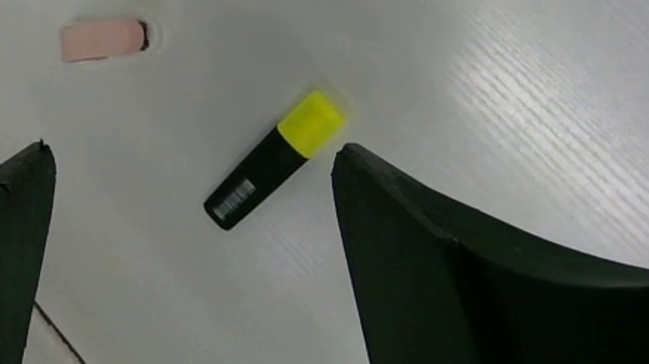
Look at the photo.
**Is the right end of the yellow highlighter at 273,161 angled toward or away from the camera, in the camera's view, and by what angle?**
toward by 20 degrees

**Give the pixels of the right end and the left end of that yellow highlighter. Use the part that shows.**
332,102 and 213,220

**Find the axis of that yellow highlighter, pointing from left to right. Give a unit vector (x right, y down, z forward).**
[0.69, -0.66, -0.30]

